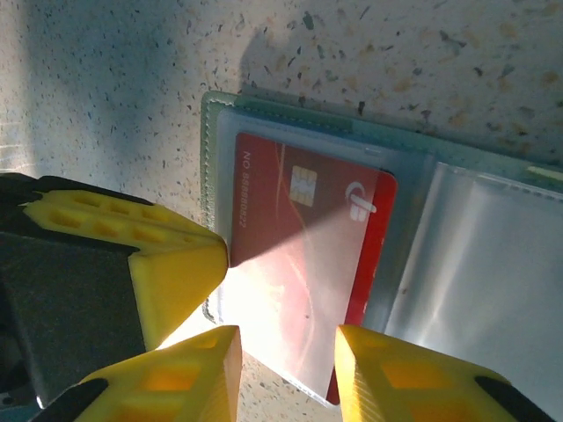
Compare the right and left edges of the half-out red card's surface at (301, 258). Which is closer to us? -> the right edge
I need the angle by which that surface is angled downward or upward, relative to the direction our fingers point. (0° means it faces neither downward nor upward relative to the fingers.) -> 6 degrees upward
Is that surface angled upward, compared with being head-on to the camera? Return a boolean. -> false
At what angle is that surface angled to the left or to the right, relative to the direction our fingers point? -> 39 degrees to the left
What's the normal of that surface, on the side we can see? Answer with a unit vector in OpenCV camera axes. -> x=-0.63, y=0.27, z=-0.73
